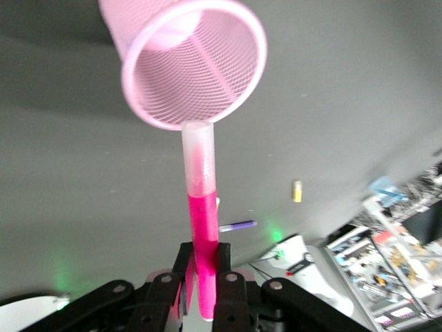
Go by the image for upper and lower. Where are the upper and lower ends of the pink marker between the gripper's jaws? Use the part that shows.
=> (x=196, y=120) and (x=210, y=320)
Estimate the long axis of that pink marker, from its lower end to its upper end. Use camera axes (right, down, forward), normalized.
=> x=-0.03, y=-0.93, z=-0.37
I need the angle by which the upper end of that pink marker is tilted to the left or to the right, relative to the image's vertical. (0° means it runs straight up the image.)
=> Left by 4°.
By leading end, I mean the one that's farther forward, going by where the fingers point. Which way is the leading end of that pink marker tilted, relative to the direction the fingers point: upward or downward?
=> Down.
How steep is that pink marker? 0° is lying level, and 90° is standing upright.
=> 32°.
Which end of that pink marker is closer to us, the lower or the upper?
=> Upper.
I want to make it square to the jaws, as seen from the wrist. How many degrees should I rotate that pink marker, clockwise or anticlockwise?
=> Turn it clockwise by 1°.
